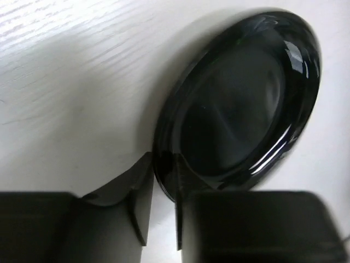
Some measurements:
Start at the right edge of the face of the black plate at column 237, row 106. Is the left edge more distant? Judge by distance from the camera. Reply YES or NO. NO
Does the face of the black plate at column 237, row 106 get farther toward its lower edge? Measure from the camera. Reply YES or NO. YES
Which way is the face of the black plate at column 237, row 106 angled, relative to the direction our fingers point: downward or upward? up
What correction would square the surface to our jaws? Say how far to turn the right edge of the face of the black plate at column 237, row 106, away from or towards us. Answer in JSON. {"turn": "towards", "degrees": 25}
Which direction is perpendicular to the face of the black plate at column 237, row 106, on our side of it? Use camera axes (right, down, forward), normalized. x=0.43, y=0.37, z=-0.82
